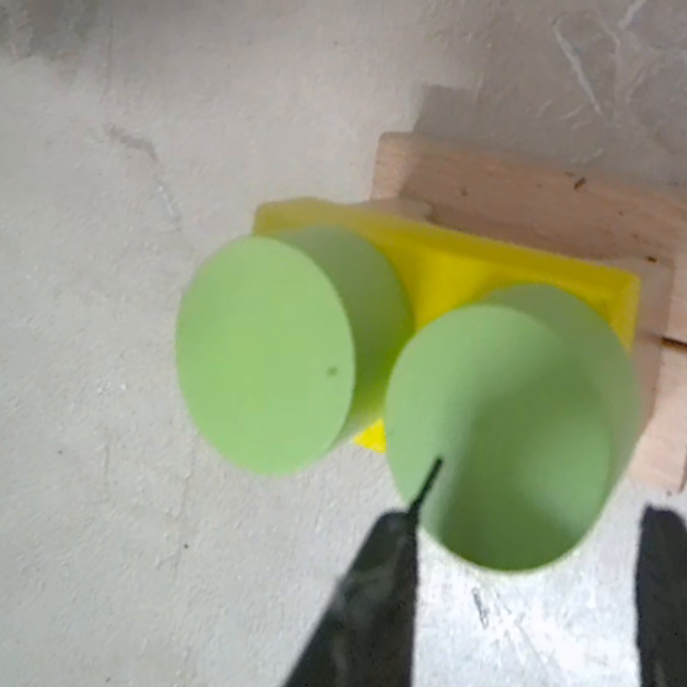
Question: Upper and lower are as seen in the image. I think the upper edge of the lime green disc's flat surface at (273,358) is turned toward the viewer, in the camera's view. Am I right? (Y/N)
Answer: Y

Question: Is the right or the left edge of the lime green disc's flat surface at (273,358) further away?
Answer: Left

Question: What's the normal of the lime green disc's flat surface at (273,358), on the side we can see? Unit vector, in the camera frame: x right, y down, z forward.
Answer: x=-0.55, y=0.21, z=-0.81

